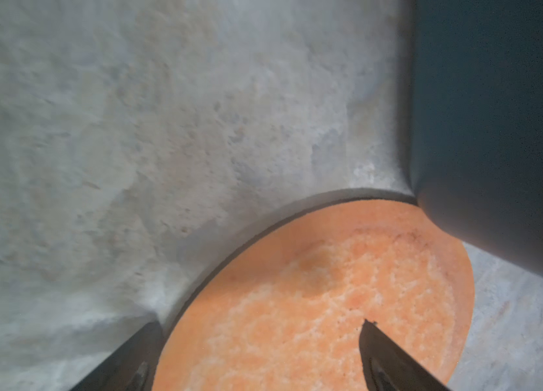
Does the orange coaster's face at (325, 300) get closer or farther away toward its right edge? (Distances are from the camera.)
Farther away.
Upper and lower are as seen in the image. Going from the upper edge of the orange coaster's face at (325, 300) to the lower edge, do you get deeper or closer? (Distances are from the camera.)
Deeper.
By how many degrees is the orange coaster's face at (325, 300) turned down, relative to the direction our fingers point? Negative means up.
-11
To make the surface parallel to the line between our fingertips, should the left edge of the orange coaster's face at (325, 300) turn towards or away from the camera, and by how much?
Turn it away from the camera by 16°.
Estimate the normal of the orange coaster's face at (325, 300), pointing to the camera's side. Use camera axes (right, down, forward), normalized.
[0.31, 0.25, -0.92]
